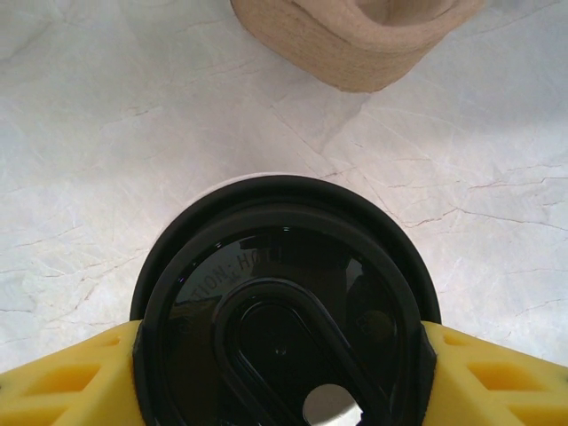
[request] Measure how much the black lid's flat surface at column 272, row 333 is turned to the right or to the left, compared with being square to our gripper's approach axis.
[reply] 1° left
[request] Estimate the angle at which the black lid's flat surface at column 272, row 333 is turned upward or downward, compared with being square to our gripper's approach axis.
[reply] 26° up
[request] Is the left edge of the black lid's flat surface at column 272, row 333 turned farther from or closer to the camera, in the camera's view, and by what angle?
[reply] 2° farther
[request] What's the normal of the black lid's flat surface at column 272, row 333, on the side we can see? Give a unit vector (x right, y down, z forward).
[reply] [0.00, 0.00, -1.00]
